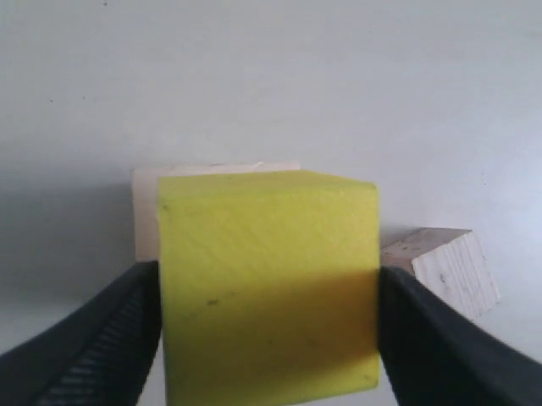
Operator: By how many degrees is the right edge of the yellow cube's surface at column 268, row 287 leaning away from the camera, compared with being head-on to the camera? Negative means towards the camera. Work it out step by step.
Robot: Normal (right, down, forward): x=0.27, y=0.08, z=-0.96
Result: 16
